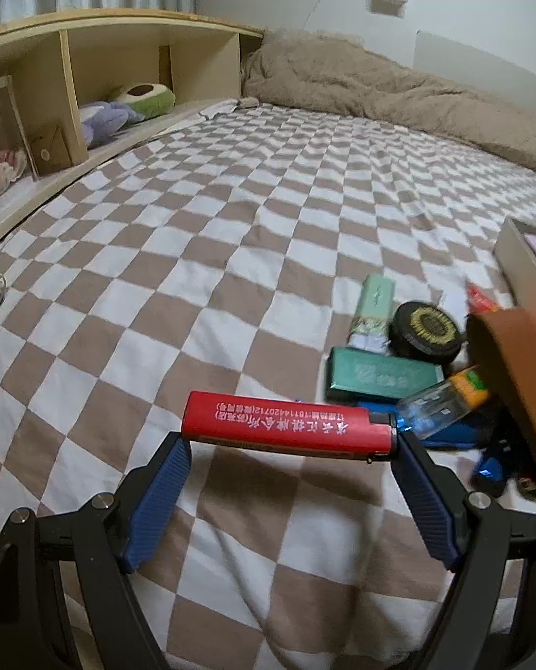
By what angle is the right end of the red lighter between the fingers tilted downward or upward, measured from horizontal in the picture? 7° down
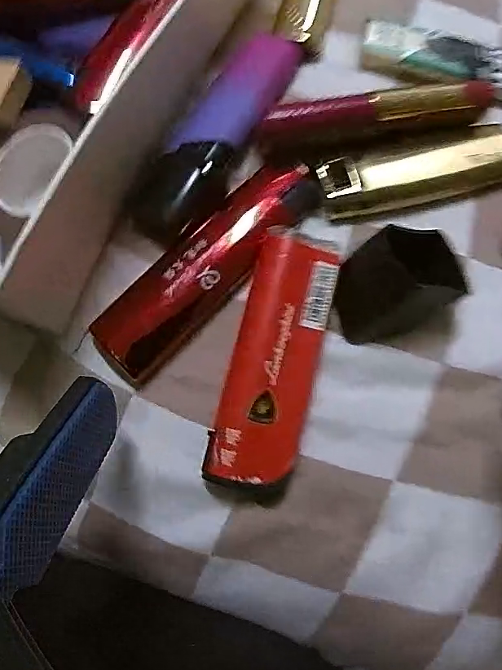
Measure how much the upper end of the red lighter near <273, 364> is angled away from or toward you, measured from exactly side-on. 5° away
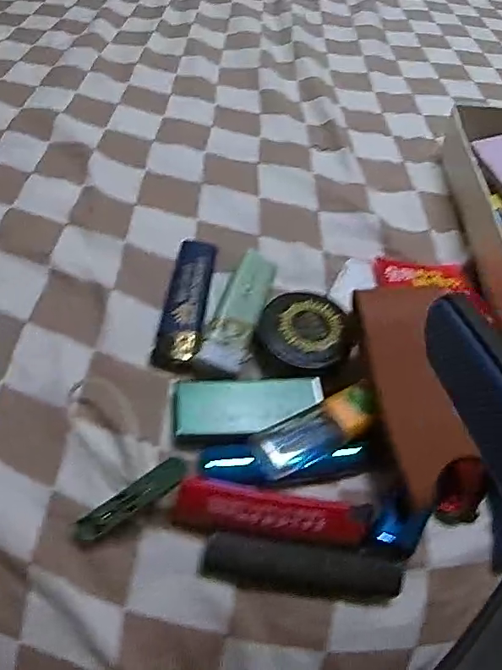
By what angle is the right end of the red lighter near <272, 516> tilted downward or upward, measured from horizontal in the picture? 10° down
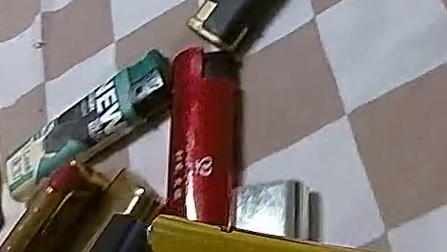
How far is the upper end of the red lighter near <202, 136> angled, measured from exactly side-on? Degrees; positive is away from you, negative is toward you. 27
